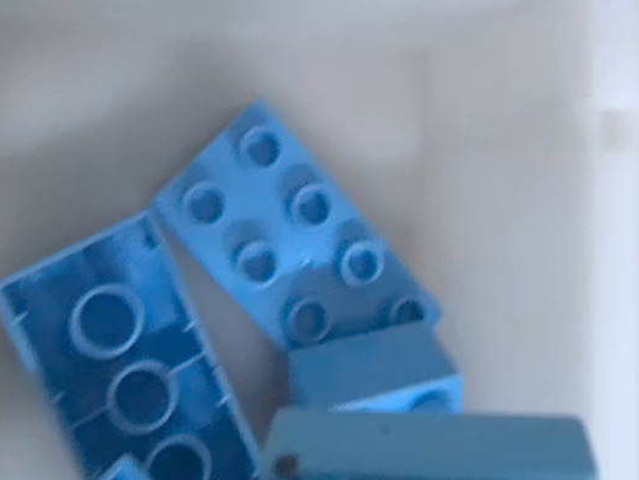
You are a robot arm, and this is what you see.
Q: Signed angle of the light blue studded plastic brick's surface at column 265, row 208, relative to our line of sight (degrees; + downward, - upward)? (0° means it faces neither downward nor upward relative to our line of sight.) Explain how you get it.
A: Normal (right, down, forward): (0.24, 0.07, -0.97)
Result: 2
